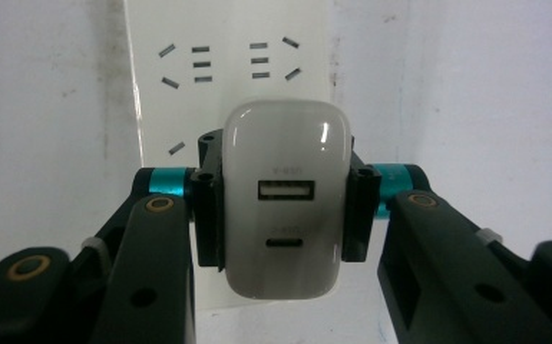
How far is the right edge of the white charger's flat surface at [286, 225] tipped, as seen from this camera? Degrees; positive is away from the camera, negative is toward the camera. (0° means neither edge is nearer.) 5
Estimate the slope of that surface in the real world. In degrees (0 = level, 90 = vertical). 9 degrees.
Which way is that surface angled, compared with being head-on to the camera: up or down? Down.
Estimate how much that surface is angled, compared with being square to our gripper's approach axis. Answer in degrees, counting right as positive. -2
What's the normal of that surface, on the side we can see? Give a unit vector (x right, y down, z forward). [0.06, 0.22, -0.97]
